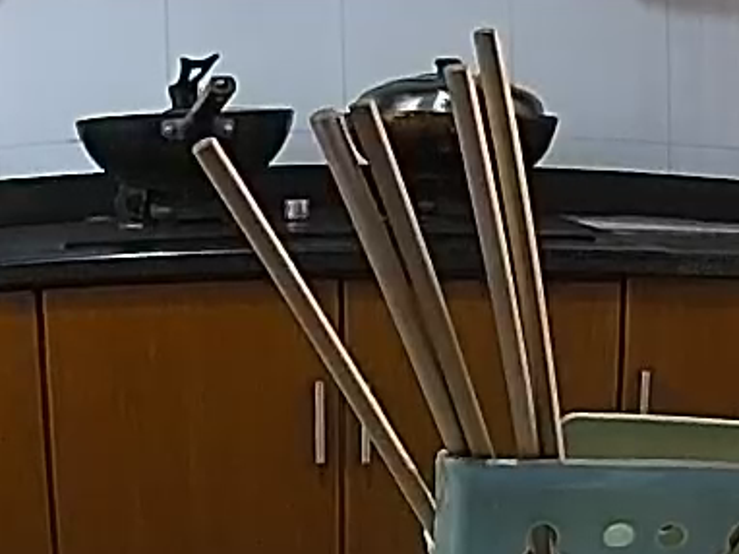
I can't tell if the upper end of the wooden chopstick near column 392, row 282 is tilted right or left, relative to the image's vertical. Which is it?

left

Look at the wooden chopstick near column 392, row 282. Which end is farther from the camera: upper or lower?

lower

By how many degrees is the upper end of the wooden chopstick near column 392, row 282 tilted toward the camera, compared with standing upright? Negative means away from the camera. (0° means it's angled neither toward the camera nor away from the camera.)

25

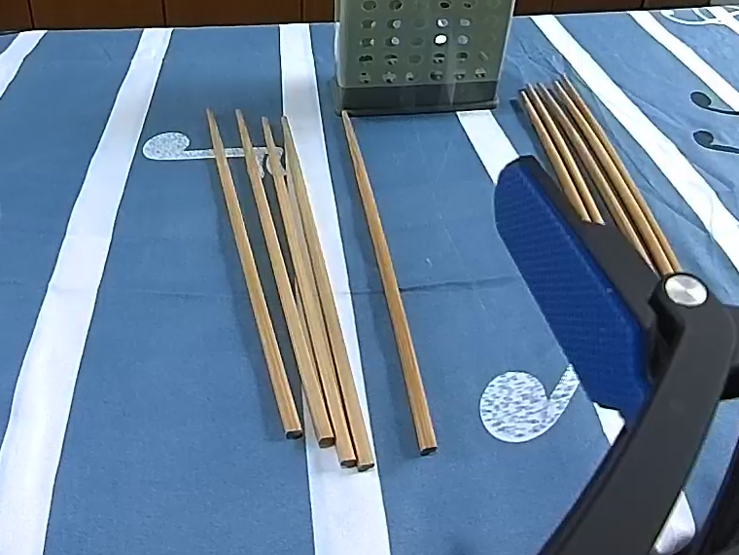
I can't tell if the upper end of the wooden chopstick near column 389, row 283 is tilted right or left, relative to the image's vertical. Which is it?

left

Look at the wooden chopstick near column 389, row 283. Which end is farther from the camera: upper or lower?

upper

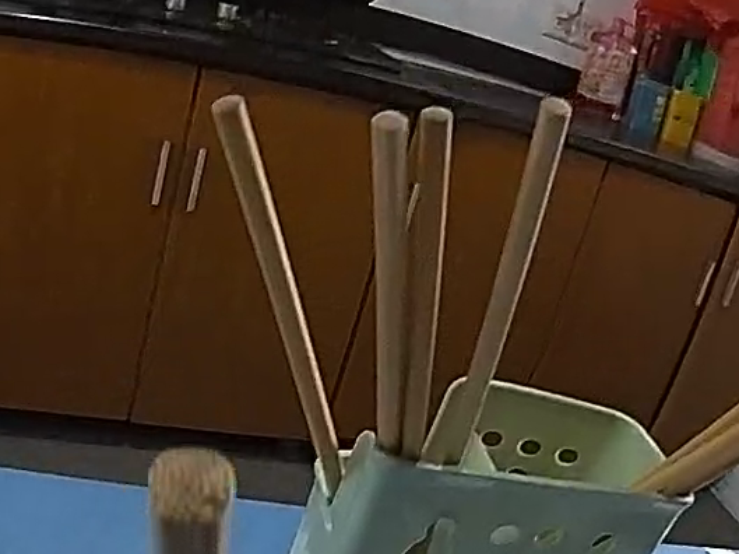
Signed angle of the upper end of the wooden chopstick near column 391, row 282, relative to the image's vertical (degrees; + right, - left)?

0

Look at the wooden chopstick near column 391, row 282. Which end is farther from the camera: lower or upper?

lower

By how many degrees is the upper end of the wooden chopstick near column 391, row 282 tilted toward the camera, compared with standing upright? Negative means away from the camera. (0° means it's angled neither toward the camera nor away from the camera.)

27

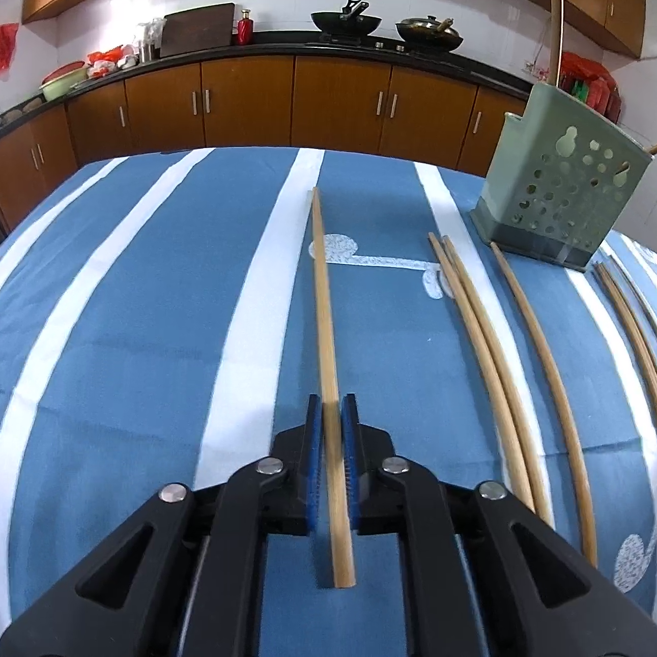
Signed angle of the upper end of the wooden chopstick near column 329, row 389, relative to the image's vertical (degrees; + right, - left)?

-4

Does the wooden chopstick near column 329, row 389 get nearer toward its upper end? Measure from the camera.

no

